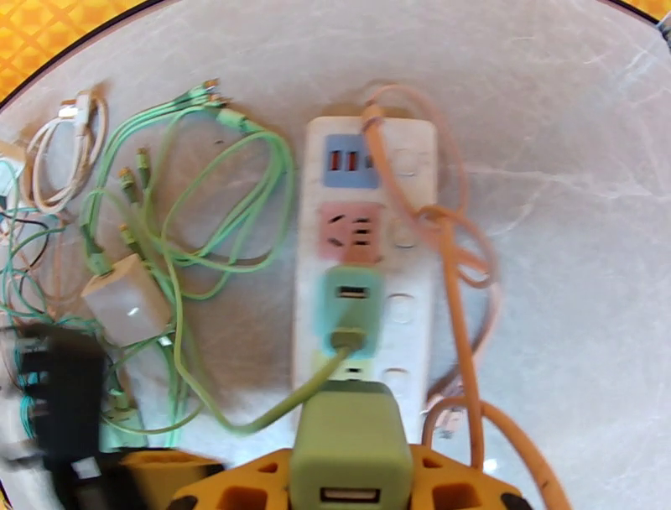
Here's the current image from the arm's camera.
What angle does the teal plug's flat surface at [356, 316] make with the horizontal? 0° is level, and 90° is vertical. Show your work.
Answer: Normal (right, down, forward): (-0.09, -0.11, -0.99)
Up: (-0.11, -0.09, -0.99)
Result: 1°
